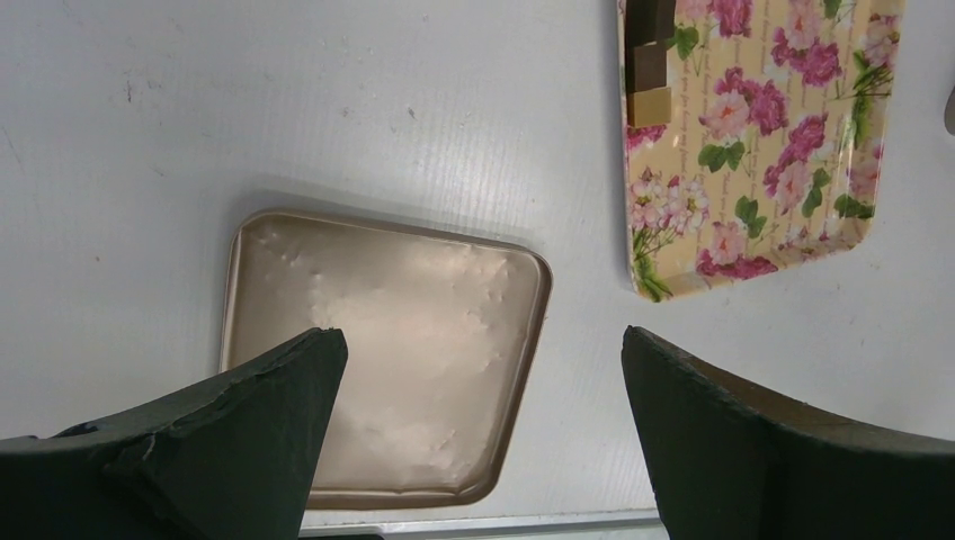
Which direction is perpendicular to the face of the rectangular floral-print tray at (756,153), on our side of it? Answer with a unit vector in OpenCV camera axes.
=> (0.28, 0.29, -0.91)
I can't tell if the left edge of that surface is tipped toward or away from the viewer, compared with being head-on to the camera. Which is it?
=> toward the viewer
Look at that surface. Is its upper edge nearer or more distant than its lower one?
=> nearer
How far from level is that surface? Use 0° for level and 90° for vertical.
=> 1 deg
